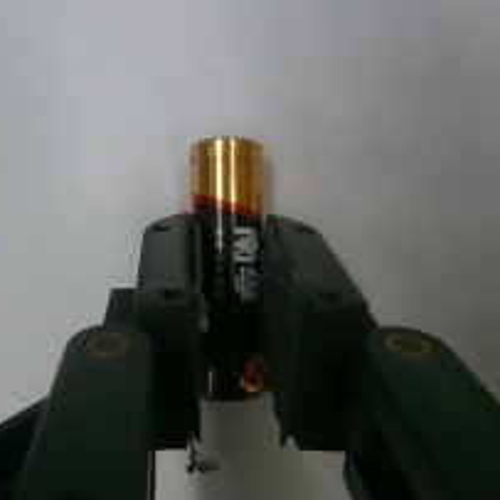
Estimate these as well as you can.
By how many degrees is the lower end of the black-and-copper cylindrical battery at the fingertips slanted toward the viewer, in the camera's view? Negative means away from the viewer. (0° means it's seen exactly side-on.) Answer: -1
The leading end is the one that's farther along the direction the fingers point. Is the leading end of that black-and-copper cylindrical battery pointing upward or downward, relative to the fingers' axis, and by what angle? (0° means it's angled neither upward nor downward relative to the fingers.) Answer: 70° up
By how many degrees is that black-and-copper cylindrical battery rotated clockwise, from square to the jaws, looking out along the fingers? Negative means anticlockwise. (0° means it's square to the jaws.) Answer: 0
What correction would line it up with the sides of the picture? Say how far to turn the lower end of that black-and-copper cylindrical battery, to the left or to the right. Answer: 0°
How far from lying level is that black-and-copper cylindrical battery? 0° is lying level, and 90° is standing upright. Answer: 3°
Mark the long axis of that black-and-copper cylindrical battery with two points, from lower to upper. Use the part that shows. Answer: (229,398) and (229,138)
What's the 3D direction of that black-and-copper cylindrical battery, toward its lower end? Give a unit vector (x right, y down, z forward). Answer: x=0.00, y=1.00, z=-0.01
